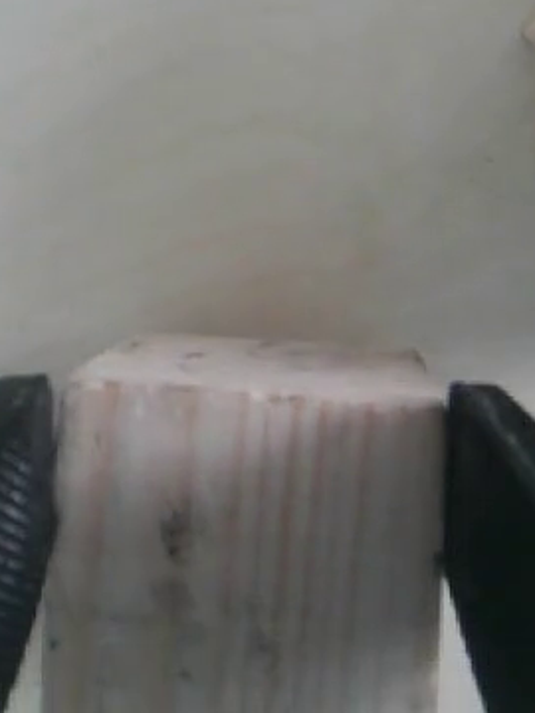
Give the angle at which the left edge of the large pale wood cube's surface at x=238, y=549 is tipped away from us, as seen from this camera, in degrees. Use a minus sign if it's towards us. 4
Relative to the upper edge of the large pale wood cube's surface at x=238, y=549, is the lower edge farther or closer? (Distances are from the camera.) farther
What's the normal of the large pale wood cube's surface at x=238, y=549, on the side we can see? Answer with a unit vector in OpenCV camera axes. [-0.03, 0.16, -0.99]
